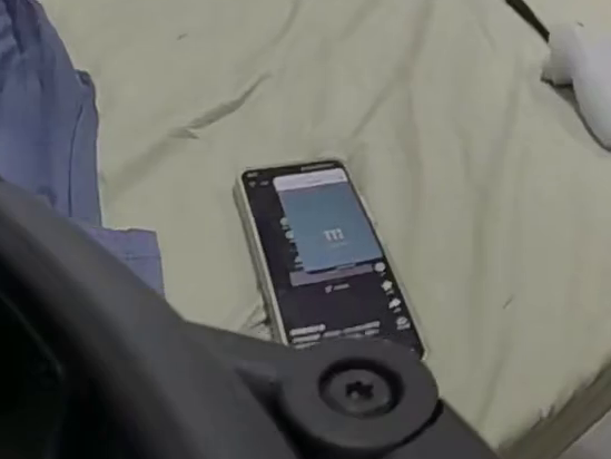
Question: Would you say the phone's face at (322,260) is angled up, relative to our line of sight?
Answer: Yes

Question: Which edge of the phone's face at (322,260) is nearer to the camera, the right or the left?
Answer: Left

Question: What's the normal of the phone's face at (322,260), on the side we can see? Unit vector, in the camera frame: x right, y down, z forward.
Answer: [0.25, -0.65, -0.72]

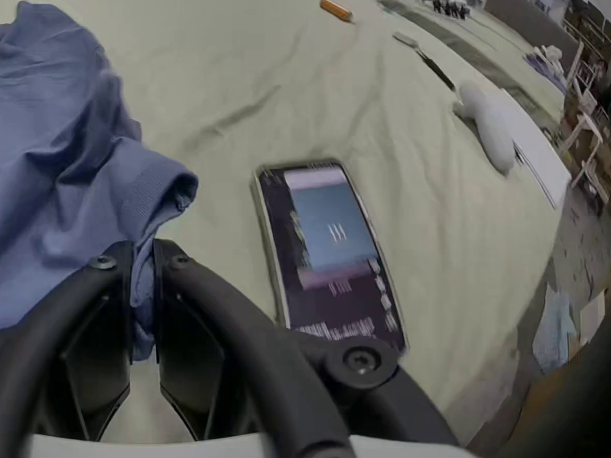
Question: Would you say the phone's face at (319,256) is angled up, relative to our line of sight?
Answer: Yes

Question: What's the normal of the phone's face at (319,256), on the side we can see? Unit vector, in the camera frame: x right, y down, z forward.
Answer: [0.33, -0.47, -0.82]

